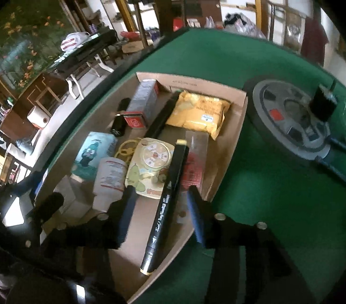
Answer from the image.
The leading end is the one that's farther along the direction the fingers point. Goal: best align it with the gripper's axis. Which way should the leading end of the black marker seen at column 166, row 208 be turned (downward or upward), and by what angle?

turn it down by 59 deg

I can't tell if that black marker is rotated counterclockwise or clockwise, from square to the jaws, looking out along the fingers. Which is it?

CW

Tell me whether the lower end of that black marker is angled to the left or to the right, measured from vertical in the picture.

left

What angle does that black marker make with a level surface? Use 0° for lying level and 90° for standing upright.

8 deg

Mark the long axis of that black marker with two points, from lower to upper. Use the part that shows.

column 146, row 275 and column 183, row 139

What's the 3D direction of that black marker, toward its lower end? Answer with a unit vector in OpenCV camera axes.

[-0.23, 0.93, -0.30]

